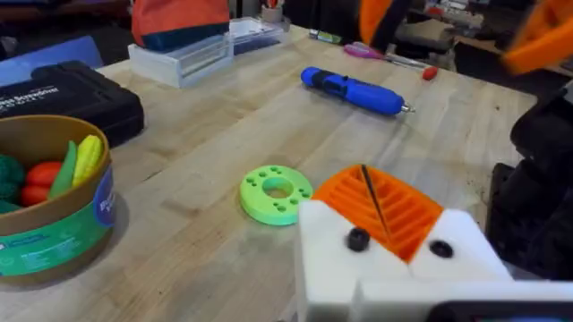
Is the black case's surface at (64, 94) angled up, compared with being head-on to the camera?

Yes.

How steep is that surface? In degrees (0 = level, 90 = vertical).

0°.

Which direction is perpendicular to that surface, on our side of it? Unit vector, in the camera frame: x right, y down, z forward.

(0.11, -0.79, -0.61)

